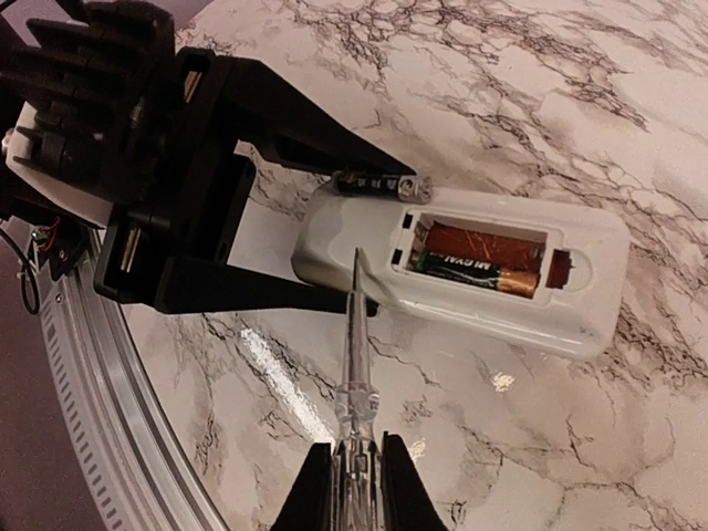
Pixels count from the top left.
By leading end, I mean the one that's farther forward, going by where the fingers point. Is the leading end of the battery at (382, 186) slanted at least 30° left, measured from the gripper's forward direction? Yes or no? yes
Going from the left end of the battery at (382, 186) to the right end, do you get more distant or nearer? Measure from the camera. nearer
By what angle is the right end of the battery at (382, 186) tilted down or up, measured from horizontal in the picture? down by 7°
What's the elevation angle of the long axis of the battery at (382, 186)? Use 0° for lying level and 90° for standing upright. 12°
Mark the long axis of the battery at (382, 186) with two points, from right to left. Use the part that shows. (432, 192) and (332, 180)
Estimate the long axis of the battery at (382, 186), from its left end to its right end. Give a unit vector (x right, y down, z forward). (0.79, 0.22, -0.57)
